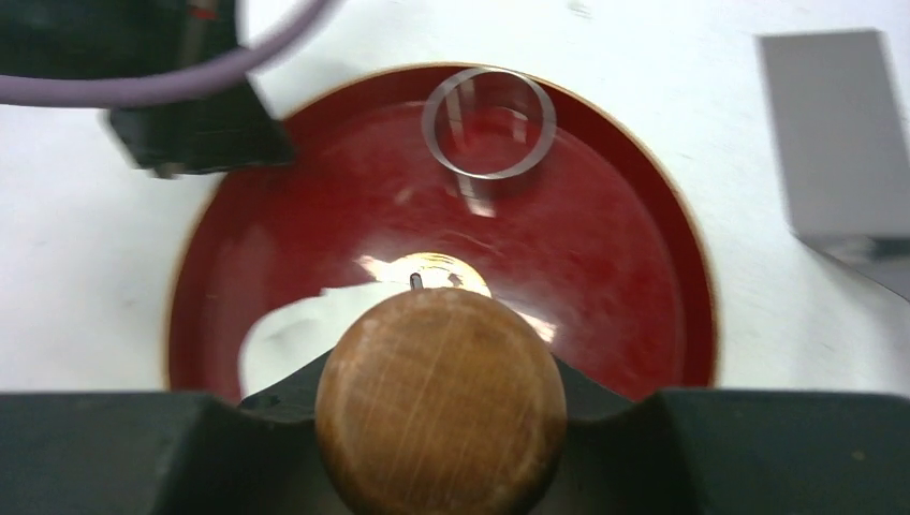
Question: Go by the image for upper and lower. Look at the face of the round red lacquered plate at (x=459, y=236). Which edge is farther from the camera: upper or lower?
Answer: upper

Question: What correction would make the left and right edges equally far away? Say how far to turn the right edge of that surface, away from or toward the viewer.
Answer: turn it 7 degrees away from the viewer

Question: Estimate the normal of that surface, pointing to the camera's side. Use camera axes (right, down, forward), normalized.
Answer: (-0.12, -0.26, -0.96)

